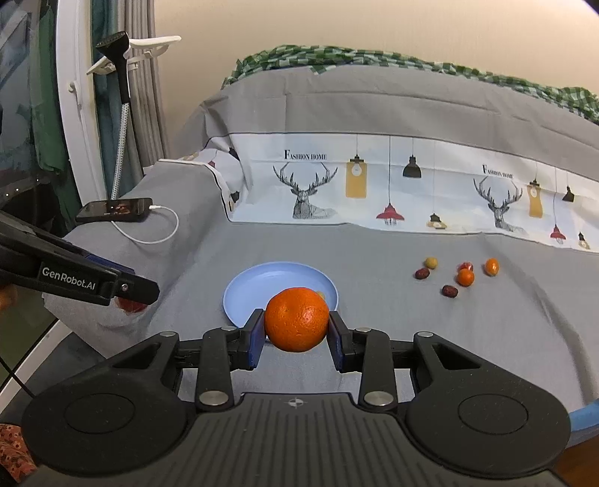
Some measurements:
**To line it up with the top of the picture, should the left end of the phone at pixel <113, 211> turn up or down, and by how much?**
Turn it up by 2 deg

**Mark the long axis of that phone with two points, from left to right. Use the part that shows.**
<74, 213> and <152, 210>

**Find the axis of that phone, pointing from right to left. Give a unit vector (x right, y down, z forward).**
[-0.98, -0.01, -0.19]

